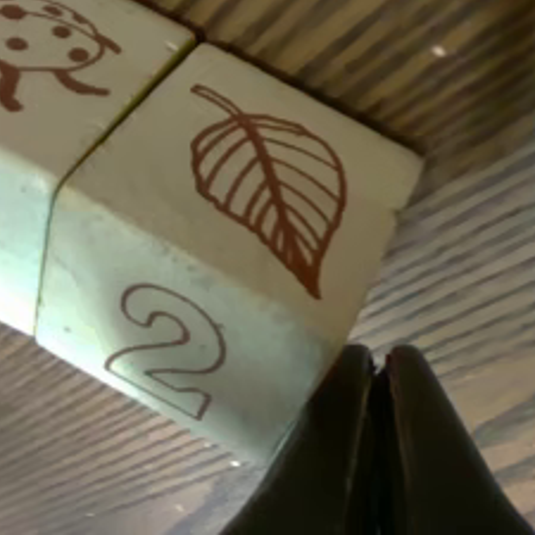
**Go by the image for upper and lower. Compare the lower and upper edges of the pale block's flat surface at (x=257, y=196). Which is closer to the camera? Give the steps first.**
Normal (right, down, forward): [0.23, -0.46, -0.86]
Result: Lower.

